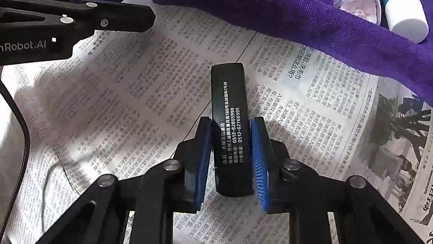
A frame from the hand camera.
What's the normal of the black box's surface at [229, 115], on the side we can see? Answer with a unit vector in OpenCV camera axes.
[-0.12, -0.21, -0.97]
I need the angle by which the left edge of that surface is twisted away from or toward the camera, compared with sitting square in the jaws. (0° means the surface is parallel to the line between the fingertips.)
away from the camera by 3 deg
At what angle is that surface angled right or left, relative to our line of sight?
left by 4 deg
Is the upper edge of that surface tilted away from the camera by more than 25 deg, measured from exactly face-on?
no
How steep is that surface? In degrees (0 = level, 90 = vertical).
1 deg
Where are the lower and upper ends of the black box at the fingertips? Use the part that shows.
[234, 196] and [227, 63]
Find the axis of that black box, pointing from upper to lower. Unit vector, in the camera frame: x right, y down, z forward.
[0.03, 0.98, -0.20]
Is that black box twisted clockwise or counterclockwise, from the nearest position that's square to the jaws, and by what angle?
counterclockwise by 4 deg
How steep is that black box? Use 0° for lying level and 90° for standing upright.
1 deg
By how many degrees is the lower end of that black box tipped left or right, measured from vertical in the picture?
right by 3 deg
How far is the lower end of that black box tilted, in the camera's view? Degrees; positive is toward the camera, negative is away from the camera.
10
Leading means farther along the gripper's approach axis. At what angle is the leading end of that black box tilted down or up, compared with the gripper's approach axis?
up by 50 deg
